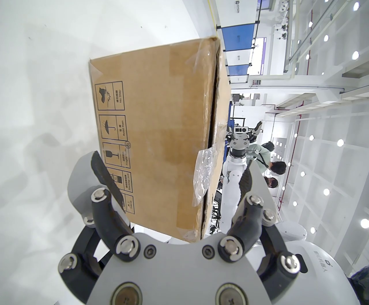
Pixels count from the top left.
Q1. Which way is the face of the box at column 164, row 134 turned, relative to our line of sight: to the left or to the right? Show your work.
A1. Normal (right, down, forward): x=-0.34, y=0.23, z=-0.91
Result: To the left.

